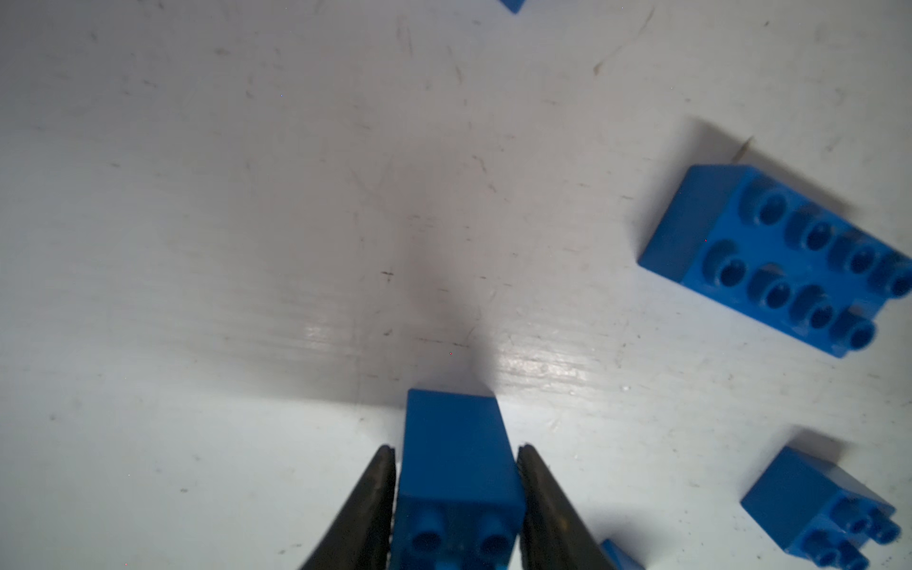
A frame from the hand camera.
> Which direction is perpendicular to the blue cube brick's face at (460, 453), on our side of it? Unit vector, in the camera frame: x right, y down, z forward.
[0.13, -0.96, -0.26]
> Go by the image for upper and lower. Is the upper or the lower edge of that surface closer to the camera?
The lower edge
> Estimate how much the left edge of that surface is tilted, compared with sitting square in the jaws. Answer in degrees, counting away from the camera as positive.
-7
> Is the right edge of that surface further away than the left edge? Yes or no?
Yes
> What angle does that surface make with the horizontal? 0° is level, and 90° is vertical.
87 degrees
